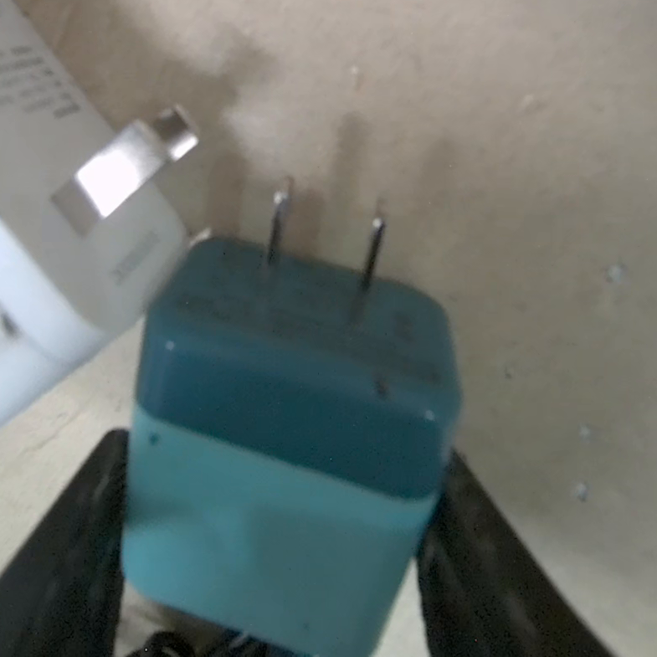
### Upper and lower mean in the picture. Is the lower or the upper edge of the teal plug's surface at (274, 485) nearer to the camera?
the upper edge

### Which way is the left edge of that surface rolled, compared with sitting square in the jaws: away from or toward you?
away from me

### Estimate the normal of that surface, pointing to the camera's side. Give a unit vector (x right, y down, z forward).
[-0.05, 0.51, -0.86]

